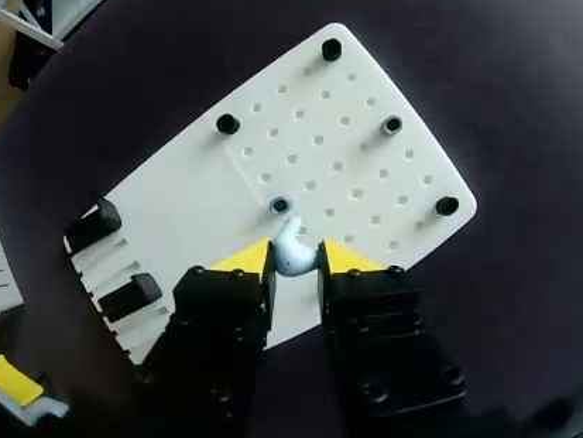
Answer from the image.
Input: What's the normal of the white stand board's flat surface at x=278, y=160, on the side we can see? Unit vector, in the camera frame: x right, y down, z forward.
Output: [-0.15, 0.12, -0.98]
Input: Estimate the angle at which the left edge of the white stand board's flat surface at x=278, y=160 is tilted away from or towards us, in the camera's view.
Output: Away by 11 degrees.
